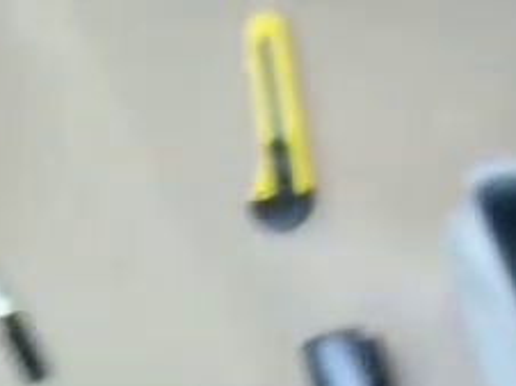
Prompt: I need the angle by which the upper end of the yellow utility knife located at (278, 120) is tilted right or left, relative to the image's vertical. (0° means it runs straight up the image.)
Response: 6° left

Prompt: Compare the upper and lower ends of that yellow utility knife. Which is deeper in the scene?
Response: the upper end

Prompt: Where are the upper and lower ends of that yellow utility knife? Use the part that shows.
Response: (265, 12) and (287, 229)

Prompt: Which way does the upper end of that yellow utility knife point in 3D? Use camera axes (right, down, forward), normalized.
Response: x=-0.03, y=-0.88, z=0.48

